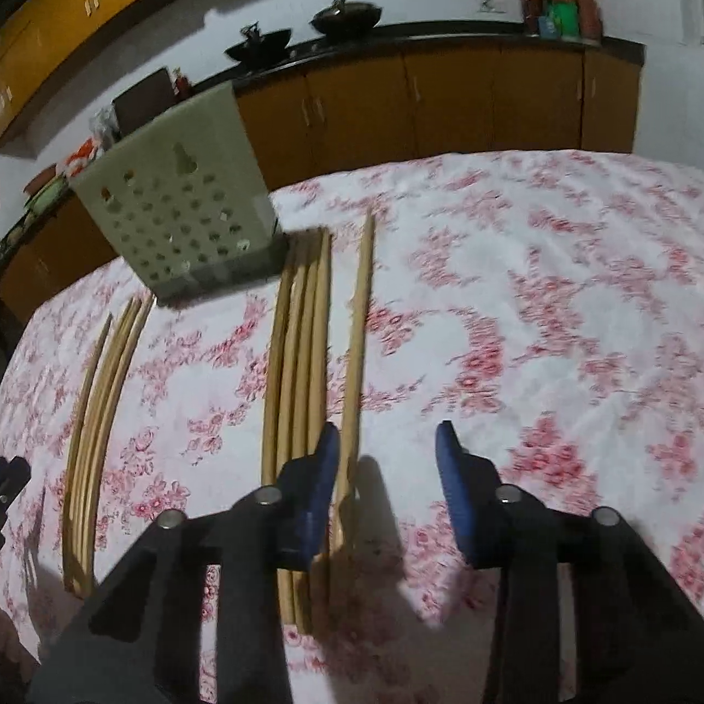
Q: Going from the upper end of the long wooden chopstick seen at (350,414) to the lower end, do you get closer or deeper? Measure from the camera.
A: closer
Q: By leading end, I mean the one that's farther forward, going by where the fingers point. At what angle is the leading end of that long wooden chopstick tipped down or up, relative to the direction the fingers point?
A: 39° up
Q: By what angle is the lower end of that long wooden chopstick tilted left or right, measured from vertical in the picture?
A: 5° left
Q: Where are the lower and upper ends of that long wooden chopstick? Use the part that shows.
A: (338,616) and (371,209)
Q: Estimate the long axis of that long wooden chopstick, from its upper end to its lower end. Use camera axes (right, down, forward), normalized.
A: x=-0.08, y=0.81, z=-0.58
